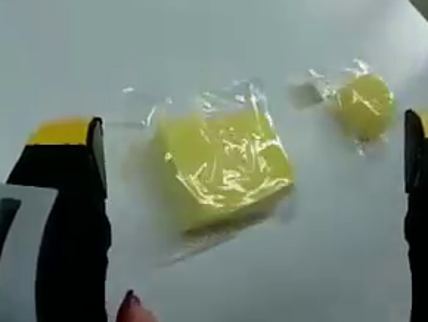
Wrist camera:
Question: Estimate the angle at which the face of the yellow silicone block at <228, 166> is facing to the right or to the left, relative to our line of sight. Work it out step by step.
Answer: Normal (right, down, forward): [0.34, -0.36, -0.87]
Result: 24° to the right

